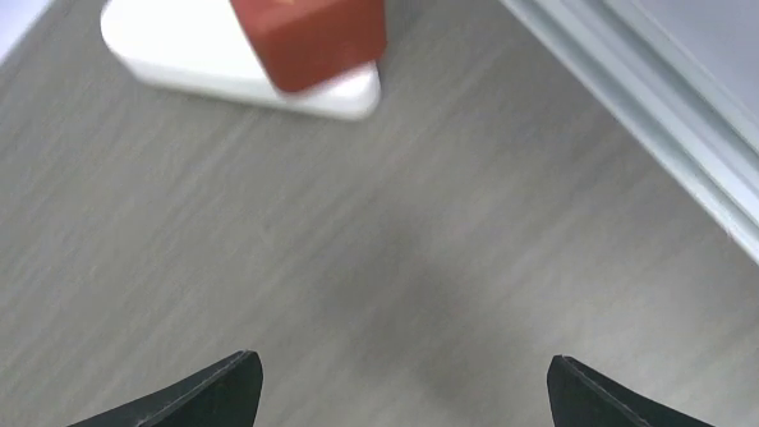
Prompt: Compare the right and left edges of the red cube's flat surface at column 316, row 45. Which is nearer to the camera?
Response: the left edge

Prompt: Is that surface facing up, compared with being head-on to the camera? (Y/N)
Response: N

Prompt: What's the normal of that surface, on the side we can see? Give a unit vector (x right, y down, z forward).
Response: (0.40, 0.87, -0.29)

